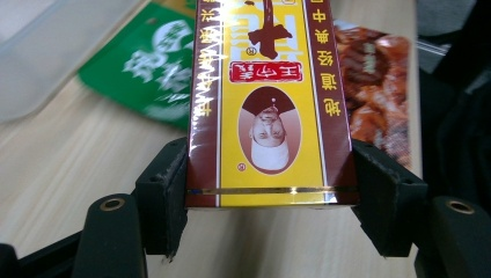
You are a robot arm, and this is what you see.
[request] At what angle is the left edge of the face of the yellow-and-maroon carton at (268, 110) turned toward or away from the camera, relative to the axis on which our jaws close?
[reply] 0°
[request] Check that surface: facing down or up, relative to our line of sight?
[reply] up
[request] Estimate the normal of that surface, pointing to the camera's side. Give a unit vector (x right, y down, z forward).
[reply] x=0.00, y=-0.32, z=-0.95
